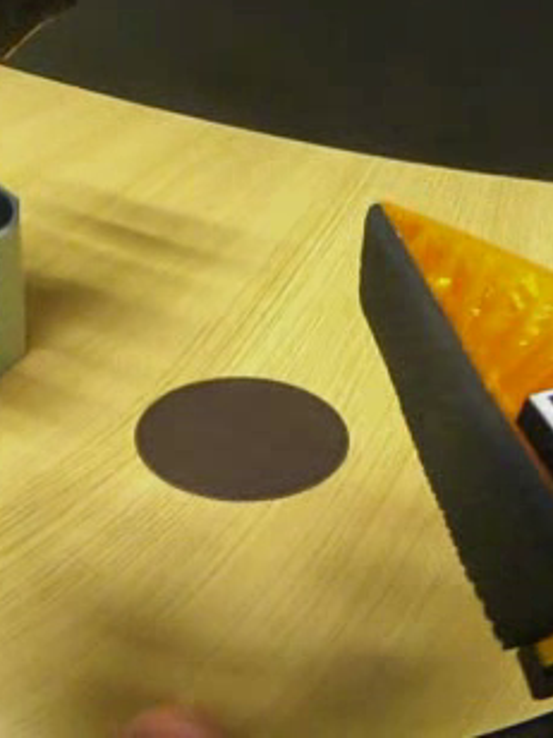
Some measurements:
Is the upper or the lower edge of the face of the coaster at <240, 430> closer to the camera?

the lower edge

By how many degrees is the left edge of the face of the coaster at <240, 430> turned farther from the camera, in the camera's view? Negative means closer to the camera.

-1

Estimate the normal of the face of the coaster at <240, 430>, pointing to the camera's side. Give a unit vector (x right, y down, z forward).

[0.03, -0.64, -0.77]

